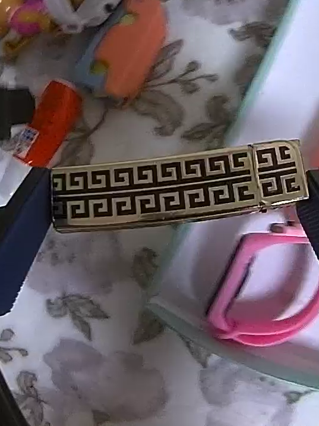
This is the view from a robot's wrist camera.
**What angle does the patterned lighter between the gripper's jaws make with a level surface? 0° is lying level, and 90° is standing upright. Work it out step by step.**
Ends: right <305, 169>; left <49, 203>
Axis, left to right (right, down, forward): (0.99, -0.12, -0.11)
Up: (-0.14, -0.13, -0.98)
Result: 1°

